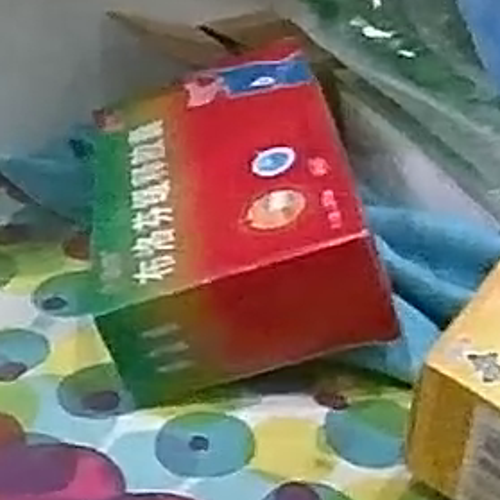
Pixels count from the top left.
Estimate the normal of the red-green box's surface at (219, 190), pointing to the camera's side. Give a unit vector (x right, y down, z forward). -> (-0.33, -0.77, -0.54)
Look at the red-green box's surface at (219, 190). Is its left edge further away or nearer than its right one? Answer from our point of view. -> further away
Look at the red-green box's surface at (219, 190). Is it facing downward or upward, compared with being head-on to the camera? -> up
